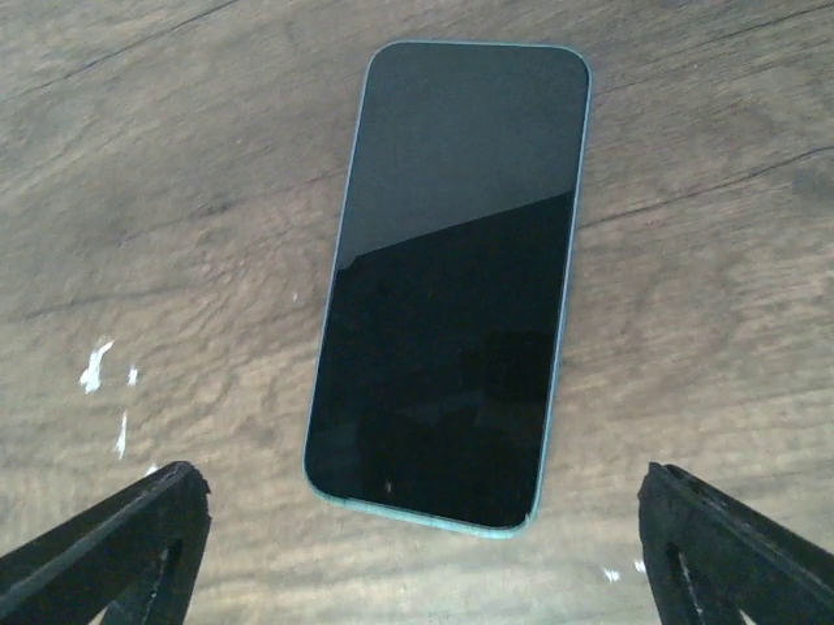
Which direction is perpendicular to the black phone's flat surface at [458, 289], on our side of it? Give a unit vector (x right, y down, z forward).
(-0.18, -0.11, -0.98)
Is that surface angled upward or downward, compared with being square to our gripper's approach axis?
up
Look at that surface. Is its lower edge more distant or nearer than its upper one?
nearer
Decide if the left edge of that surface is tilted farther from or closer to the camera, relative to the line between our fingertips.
farther
